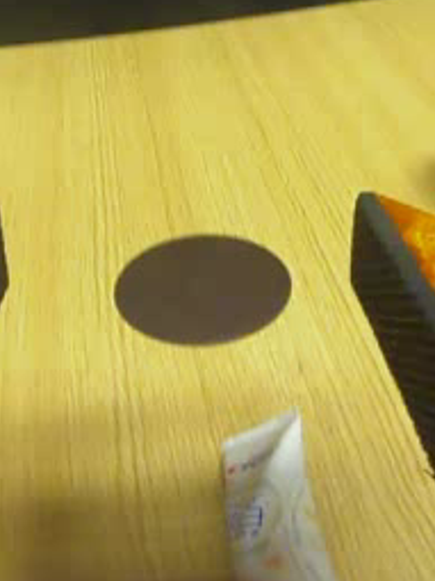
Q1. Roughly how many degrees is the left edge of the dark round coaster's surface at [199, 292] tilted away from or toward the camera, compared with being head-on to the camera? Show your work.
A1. Normal (right, down, forward): [-0.06, -0.61, -0.79]
Result: away by 5°

